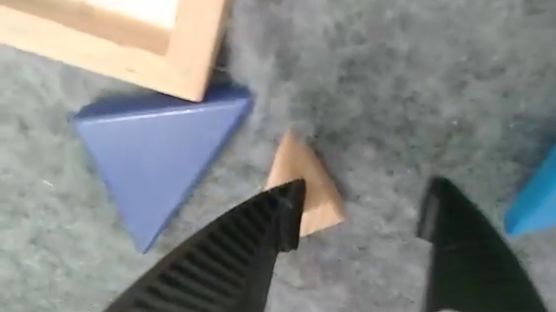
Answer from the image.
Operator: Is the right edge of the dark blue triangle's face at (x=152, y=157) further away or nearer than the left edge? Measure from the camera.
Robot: nearer
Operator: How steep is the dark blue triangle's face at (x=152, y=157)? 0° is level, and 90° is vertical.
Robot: 2°
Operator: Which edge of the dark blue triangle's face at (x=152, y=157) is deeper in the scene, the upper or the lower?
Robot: lower
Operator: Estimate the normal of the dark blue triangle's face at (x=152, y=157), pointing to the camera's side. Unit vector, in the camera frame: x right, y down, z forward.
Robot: [-0.10, 0.59, -0.80]
